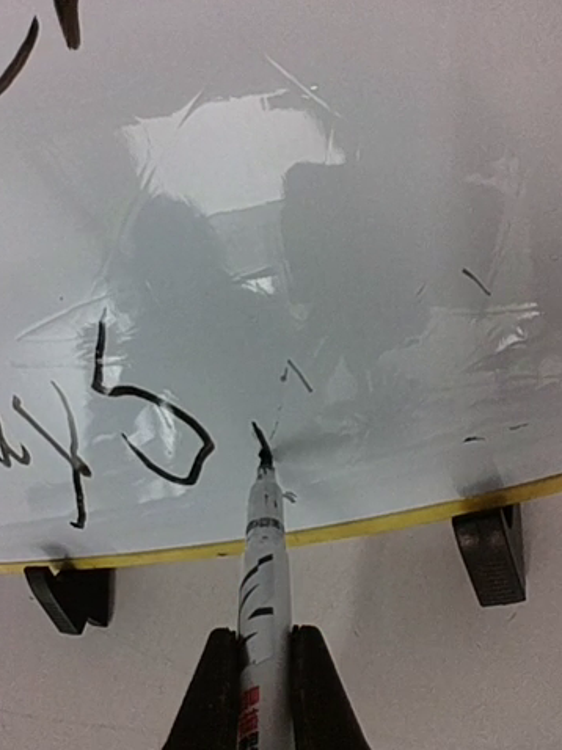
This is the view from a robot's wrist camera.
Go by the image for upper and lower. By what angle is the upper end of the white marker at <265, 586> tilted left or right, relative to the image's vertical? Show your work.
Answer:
Ends: upper <266, 424>; lower <264, 749>
Result: 0°.
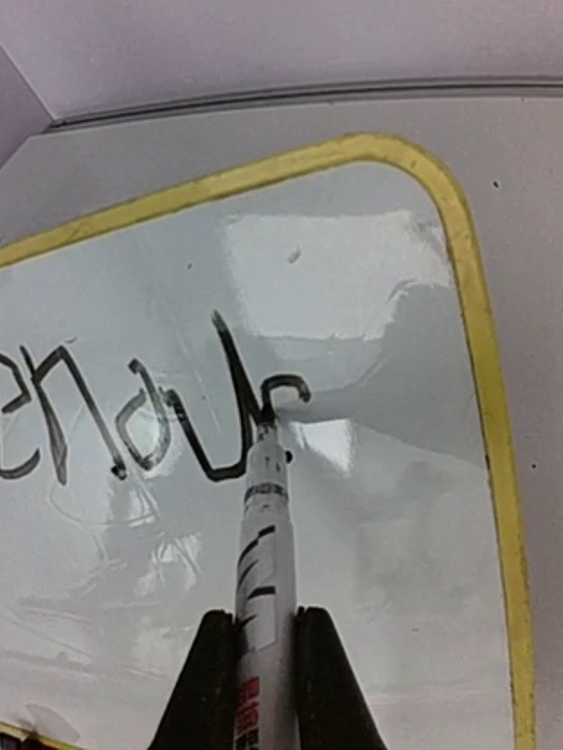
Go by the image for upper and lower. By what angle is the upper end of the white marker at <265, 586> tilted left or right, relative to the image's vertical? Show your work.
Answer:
Ends: upper <265, 423>; lower <265, 749>
Result: 0°.
